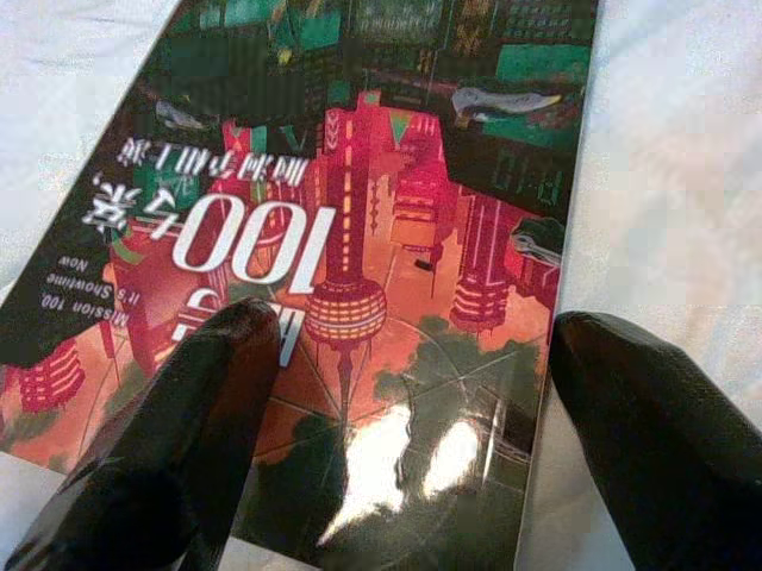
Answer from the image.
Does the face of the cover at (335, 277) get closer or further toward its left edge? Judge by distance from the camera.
further
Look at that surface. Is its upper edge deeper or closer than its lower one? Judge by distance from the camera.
deeper
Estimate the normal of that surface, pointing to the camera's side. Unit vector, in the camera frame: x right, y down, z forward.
[-0.16, -0.38, -0.91]
